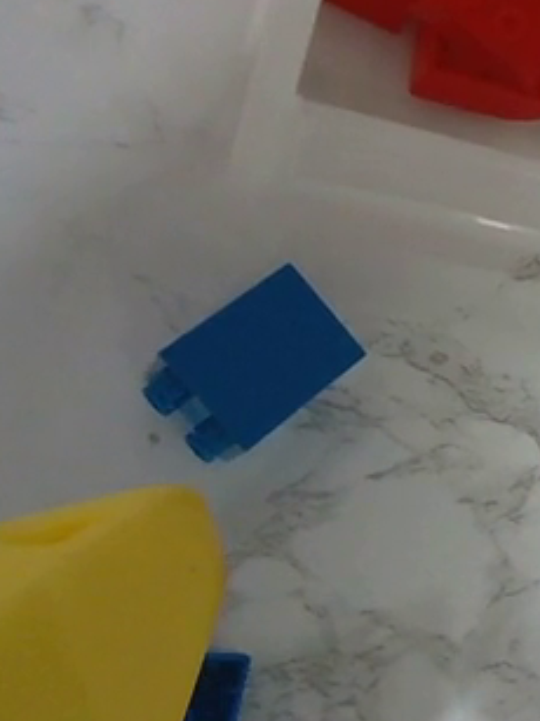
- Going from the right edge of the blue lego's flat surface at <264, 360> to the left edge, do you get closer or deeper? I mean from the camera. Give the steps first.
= Normal (right, down, forward): [0.18, -0.16, -0.97]
Result: closer
